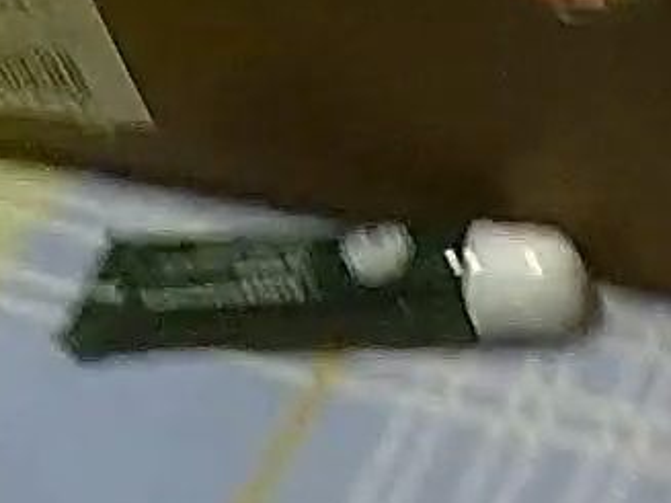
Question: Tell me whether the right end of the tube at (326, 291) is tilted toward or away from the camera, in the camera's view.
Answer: Toward

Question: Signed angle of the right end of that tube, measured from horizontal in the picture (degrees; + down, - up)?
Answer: -2

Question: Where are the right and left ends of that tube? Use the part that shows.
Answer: (598, 284) and (57, 306)

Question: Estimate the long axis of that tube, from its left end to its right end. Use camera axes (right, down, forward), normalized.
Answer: (0.92, -0.03, -0.39)

